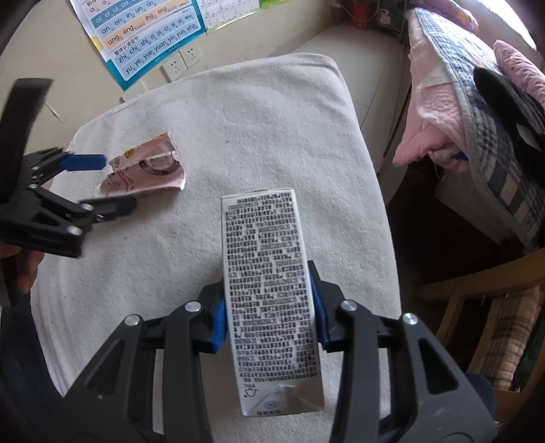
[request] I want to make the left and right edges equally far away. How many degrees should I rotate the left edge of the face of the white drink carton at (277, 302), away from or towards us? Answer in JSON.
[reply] {"turn": "towards", "degrees": 3}
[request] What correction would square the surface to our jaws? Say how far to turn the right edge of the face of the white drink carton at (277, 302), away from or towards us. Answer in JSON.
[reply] {"turn": "away", "degrees": 5}
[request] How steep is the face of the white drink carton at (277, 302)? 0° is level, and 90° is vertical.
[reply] 3 deg
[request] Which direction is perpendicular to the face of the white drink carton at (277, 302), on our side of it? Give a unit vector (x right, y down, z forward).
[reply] [-0.07, -0.35, -0.94]
